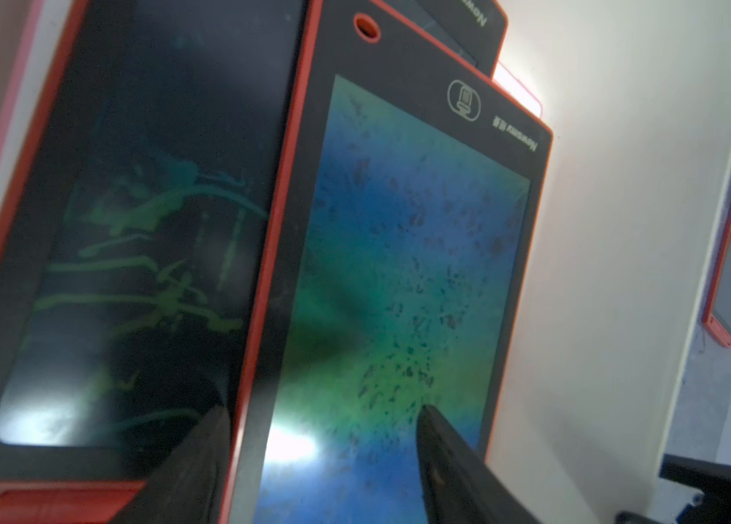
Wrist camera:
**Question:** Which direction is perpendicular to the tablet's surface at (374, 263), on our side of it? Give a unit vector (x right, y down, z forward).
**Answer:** (0.54, 0.08, -0.84)

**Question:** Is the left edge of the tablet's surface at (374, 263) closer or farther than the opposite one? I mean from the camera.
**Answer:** Closer

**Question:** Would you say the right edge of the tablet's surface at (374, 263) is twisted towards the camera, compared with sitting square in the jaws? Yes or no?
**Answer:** No

